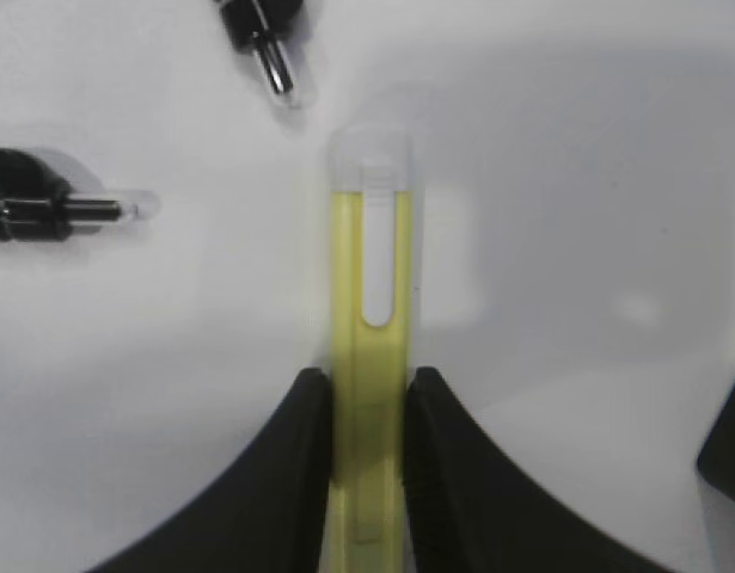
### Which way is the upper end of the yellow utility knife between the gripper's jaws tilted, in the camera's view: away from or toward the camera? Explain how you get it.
Ends: upper (375, 126); lower (367, 572)
Axis, lower to upper (right, down, forward): x=0.02, y=-0.99, z=-0.14
Result: Toward.

